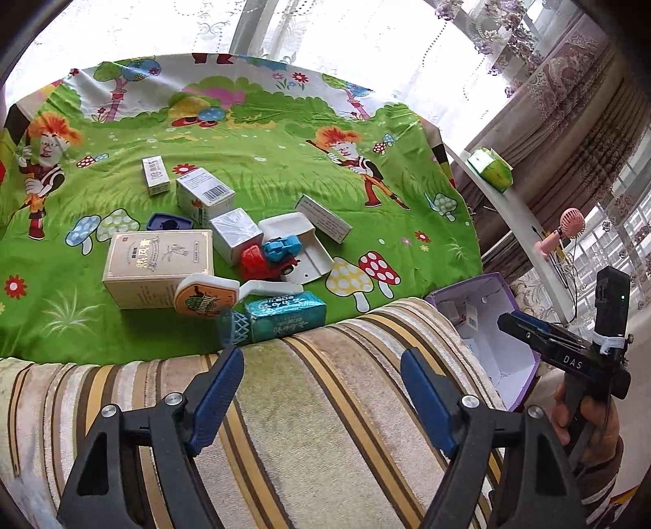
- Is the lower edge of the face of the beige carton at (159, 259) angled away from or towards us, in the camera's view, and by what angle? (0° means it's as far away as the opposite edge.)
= Towards by 37 deg
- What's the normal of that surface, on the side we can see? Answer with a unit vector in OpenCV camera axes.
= x=0.39, y=-0.57, z=-0.72
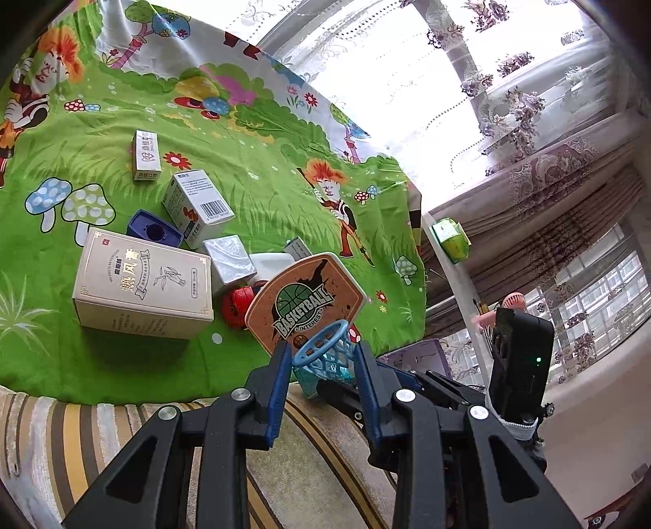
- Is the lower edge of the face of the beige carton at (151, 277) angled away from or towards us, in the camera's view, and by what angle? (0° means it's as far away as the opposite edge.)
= Towards by 28 deg
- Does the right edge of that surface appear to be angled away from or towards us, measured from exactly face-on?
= Away
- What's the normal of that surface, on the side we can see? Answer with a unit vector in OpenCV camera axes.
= x=0.72, y=-0.48, z=-0.51
